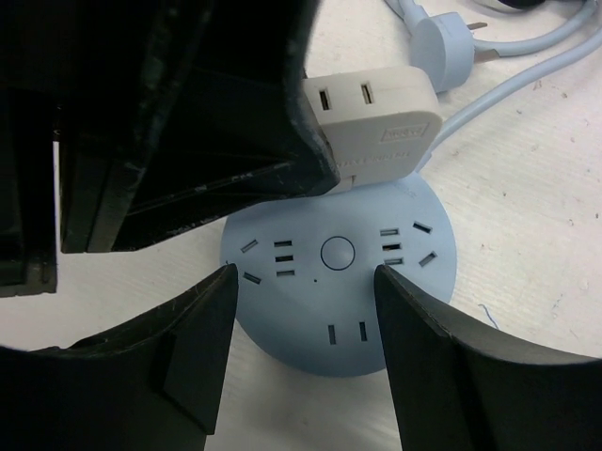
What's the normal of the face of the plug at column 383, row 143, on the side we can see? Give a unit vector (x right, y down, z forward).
[0.20, 0.92, -0.34]
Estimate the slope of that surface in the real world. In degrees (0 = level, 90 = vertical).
85 degrees
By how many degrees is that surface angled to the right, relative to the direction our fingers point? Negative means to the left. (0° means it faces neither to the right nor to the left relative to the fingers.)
13
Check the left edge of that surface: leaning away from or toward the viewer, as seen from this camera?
toward the viewer
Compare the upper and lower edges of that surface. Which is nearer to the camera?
the upper edge
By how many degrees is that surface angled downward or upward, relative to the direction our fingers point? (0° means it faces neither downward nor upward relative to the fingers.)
downward by 21 degrees
